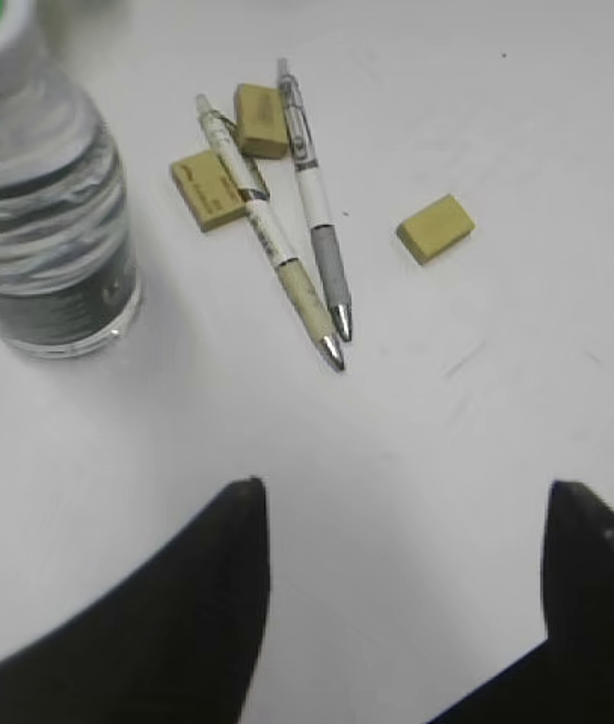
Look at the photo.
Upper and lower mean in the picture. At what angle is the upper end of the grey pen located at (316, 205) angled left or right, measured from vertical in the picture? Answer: 13° left
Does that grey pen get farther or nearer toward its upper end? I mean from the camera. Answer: farther
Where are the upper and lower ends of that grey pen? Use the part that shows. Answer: (282, 59) and (347, 340)
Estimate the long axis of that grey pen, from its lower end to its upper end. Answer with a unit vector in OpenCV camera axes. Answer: [-0.20, -0.94, 0.26]
